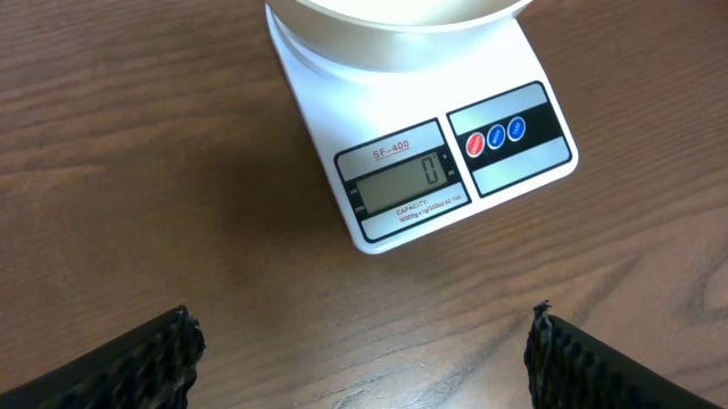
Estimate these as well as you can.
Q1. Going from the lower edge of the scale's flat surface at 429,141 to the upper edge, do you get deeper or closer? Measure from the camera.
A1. deeper

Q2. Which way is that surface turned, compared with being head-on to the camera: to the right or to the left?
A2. to the right

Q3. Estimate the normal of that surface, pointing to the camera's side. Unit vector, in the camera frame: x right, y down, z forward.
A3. (0.09, -0.11, -0.99)

